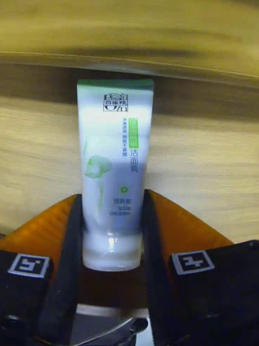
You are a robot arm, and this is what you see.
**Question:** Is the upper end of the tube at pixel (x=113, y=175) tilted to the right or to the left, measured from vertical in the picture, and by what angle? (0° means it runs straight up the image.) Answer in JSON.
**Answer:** {"direction": "right", "degrees": 5}

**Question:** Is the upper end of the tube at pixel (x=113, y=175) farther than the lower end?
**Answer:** no

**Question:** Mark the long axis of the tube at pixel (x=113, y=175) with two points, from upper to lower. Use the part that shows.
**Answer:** (x=121, y=78) and (x=104, y=270)

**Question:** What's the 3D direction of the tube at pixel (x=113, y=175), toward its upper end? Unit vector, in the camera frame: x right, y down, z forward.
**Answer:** [0.08, -0.97, -0.21]

